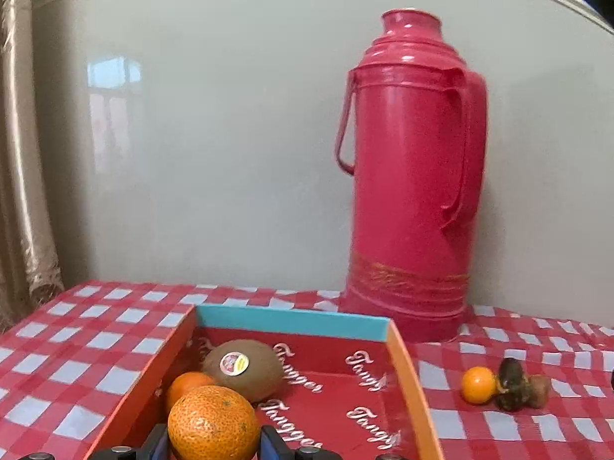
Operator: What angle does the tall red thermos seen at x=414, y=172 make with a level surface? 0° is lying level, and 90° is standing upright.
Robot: 88 degrees.
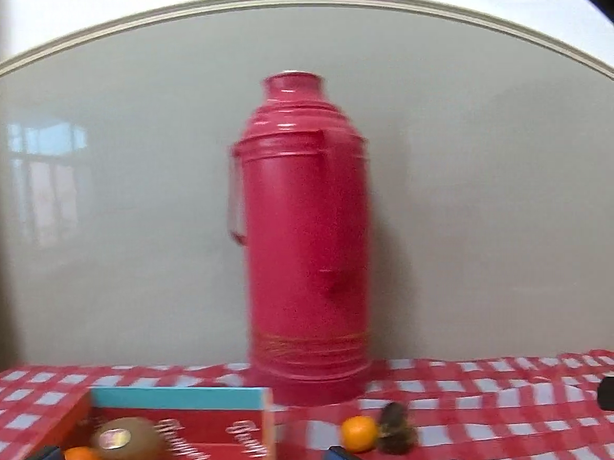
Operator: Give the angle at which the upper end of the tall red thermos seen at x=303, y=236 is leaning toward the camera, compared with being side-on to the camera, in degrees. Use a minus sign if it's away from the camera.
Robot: 4
